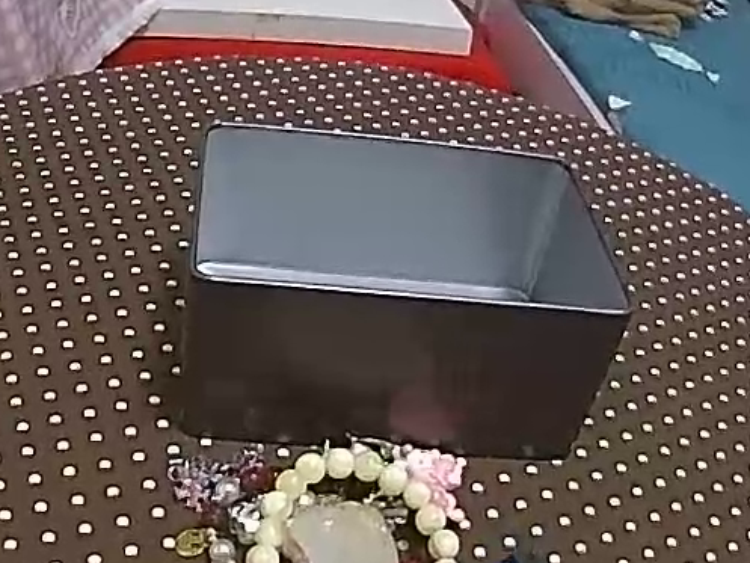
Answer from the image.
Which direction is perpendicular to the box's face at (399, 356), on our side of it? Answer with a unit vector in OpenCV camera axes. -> (0.09, 0.62, -0.78)
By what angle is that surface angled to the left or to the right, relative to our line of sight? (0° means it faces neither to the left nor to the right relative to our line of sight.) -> 8 degrees to the right
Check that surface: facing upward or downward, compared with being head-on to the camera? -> downward
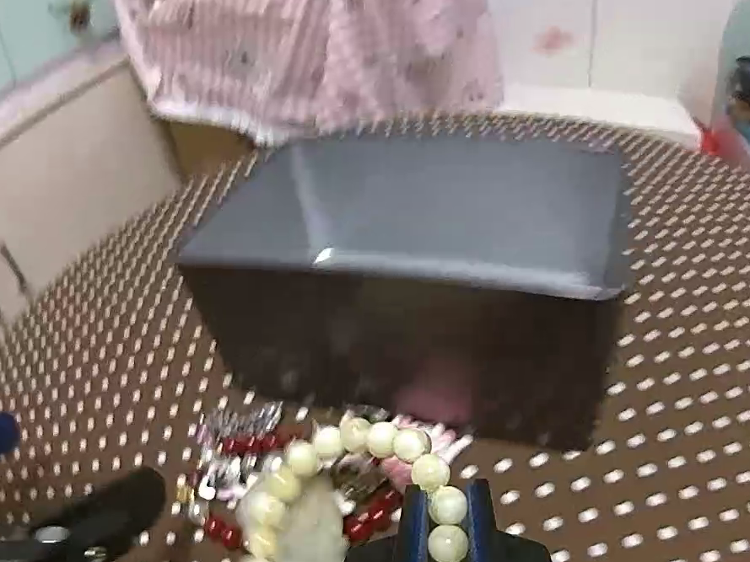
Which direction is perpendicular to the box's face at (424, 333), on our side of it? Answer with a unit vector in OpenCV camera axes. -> (-0.35, 0.61, -0.71)
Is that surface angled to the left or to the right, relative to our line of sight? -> to the left
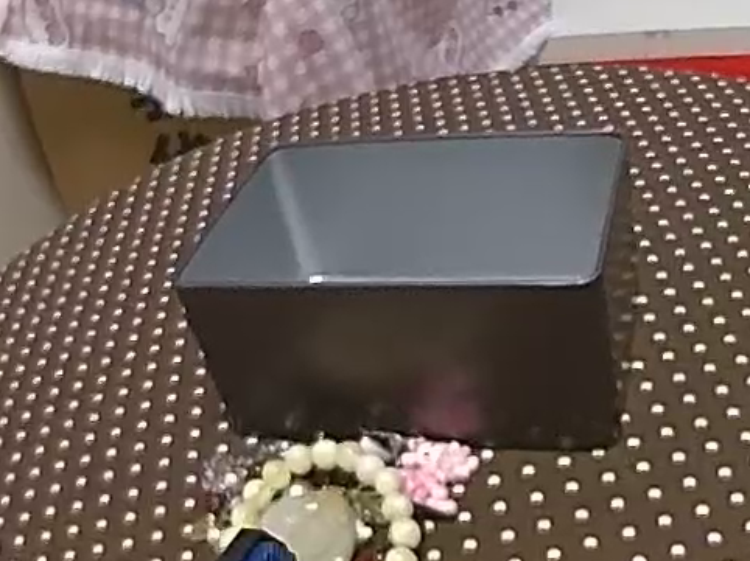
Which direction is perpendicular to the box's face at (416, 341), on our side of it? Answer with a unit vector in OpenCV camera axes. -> (-0.29, 0.59, -0.76)
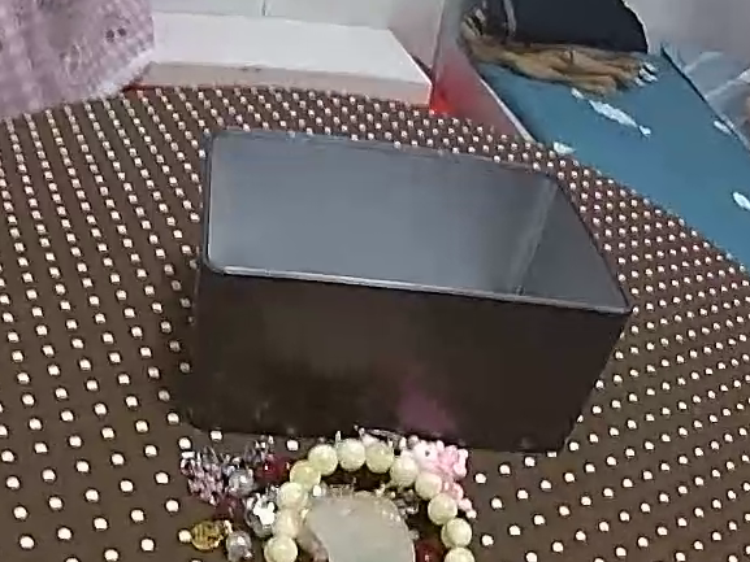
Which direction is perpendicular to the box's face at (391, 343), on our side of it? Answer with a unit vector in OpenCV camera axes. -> (0.13, 0.59, -0.80)
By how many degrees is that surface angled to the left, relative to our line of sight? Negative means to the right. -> -10
